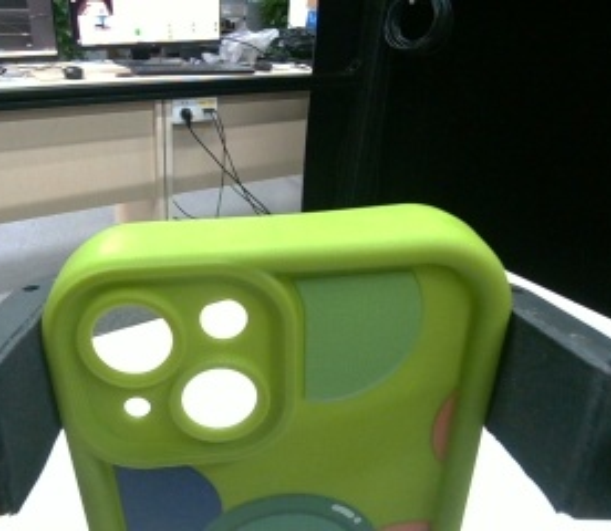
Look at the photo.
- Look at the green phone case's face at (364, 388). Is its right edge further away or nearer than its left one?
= further away
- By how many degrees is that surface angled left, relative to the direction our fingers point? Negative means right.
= -1
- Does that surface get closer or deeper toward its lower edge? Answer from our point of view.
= deeper
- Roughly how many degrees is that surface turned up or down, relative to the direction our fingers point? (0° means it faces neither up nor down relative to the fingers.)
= 3 degrees down
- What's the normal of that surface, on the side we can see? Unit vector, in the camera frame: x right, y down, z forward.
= (0.18, 0.34, -0.92)
